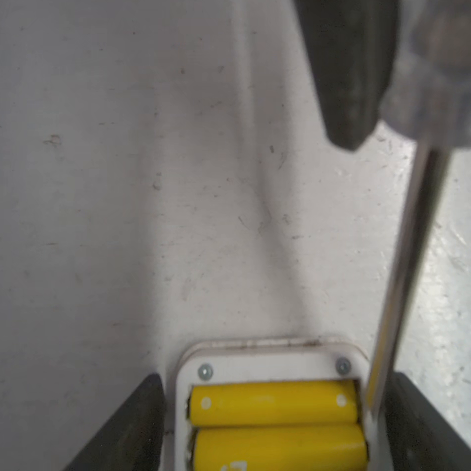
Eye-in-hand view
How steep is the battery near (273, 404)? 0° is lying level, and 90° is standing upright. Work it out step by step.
Ends: right (358, 402); left (189, 406)
Axis, left to right (right, down, forward): [1.00, -0.01, -0.07]
Up: [-0.12, -0.07, -0.99]
Result: 2 degrees
